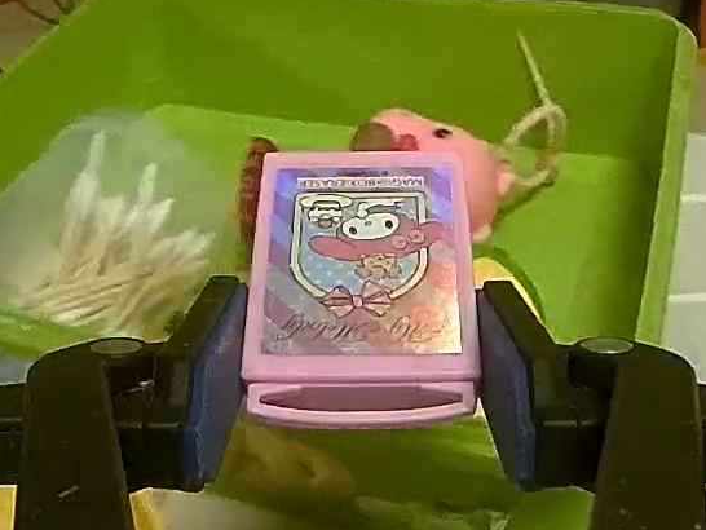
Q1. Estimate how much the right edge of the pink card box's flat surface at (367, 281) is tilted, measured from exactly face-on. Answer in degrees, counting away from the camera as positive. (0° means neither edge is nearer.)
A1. -3

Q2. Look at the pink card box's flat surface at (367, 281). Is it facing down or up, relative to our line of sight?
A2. up

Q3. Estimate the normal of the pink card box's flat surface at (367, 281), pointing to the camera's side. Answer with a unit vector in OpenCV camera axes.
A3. [-0.05, -0.63, -0.78]

